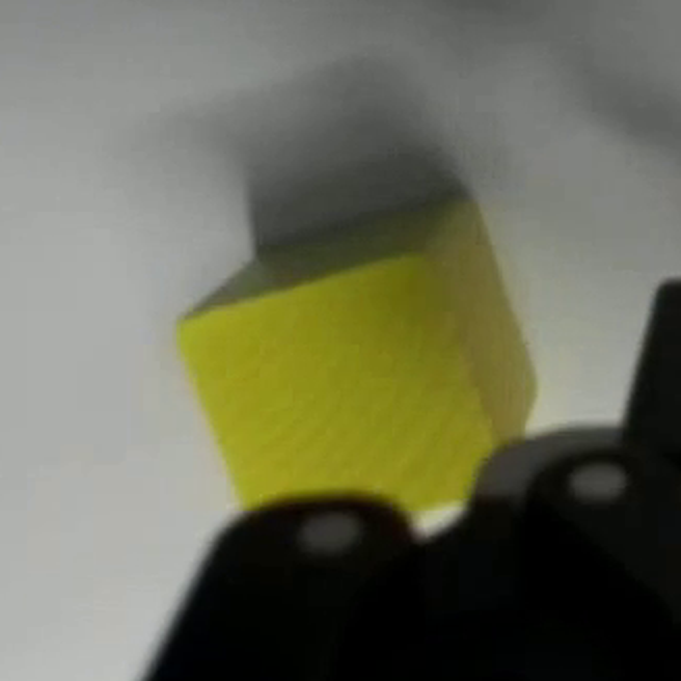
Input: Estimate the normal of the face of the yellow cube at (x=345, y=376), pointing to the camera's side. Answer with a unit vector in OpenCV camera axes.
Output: (-0.21, 0.31, -0.93)
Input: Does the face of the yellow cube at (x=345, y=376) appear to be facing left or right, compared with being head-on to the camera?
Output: Left.
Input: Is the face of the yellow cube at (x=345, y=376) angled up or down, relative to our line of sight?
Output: Down.
